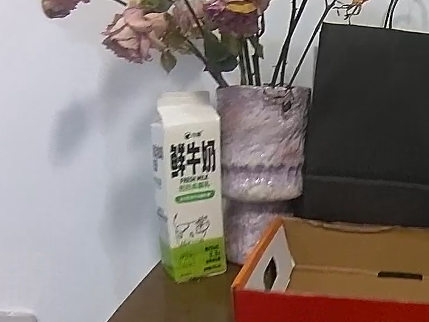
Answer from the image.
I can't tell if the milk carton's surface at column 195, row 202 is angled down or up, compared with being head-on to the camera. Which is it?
Down.

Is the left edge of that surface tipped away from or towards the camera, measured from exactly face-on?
Towards.

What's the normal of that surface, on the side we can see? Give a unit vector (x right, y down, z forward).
(0.34, 0.11, -0.93)

